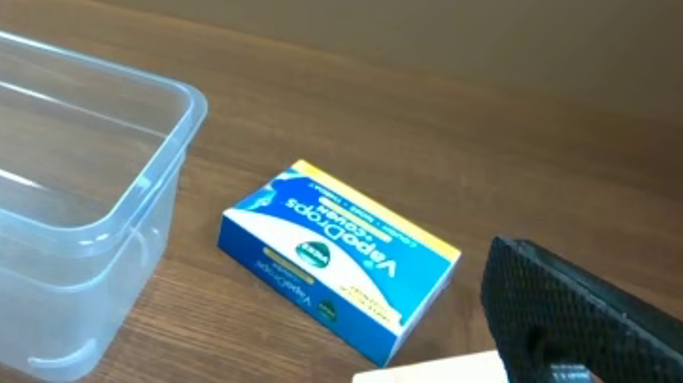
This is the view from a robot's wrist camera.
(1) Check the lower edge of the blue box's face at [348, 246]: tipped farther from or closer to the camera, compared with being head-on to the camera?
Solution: Closer to the camera
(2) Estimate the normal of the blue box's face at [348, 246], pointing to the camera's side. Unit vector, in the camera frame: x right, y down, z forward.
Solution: x=0.23, y=-0.77, z=-0.60
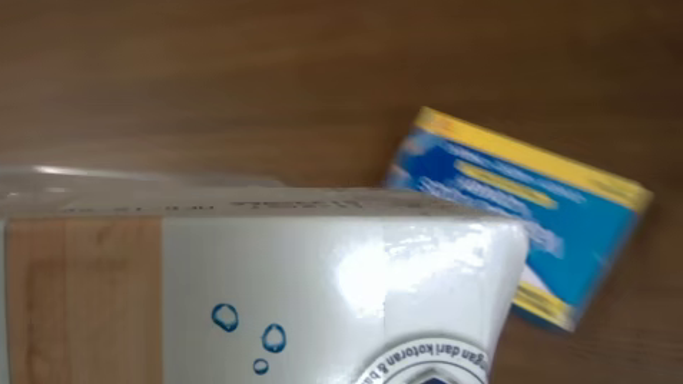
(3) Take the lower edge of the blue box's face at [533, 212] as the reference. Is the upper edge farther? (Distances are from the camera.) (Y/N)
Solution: Y
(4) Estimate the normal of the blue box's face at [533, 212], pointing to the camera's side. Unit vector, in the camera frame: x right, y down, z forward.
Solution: x=-0.09, y=-0.32, z=-0.94
